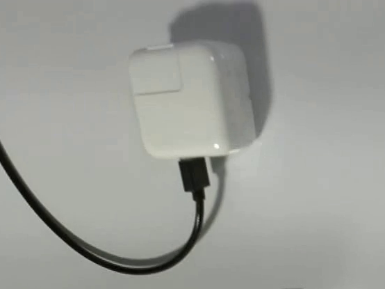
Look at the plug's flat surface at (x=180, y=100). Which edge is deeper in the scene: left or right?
The left edge.

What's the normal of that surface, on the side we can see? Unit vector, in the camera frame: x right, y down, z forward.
(-0.56, 0.16, -0.82)

